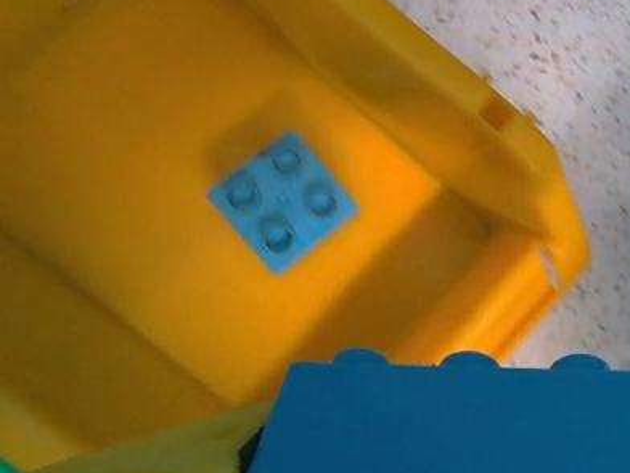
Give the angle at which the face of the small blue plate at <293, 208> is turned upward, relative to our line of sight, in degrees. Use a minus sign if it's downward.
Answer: 4
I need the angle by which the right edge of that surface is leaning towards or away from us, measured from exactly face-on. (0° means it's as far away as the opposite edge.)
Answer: towards us by 5°
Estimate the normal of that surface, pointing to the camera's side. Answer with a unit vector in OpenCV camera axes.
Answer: [-0.05, -0.02, -1.00]
